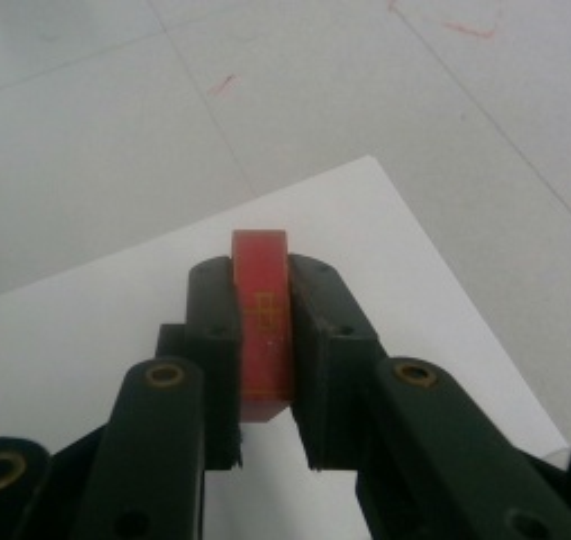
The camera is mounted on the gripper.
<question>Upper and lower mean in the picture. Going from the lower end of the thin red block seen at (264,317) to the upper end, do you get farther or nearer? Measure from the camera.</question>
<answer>Farther</answer>
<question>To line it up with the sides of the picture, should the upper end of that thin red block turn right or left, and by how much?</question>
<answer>Turn it right by 3°</answer>
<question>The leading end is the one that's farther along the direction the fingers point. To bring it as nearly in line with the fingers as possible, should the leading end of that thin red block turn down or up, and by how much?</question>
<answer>Turn it down by 46°</answer>
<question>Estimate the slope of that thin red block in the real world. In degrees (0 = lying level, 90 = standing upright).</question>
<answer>2°</answer>
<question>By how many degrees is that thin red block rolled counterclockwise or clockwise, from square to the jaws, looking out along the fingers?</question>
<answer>Counterclockwise by 1°</answer>
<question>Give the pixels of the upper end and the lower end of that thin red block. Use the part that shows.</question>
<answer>(259,229) and (269,408)</answer>
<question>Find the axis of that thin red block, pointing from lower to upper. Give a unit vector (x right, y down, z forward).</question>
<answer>[-0.07, -0.90, 0.44]</answer>
